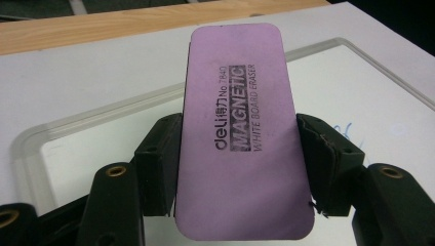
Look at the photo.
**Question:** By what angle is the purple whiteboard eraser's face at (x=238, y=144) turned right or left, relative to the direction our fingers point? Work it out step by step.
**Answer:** Normal (right, down, forward): (-0.04, -0.40, -0.91)
Fingers: (0.00, -0.30, 0.95)
Result: 3 degrees left

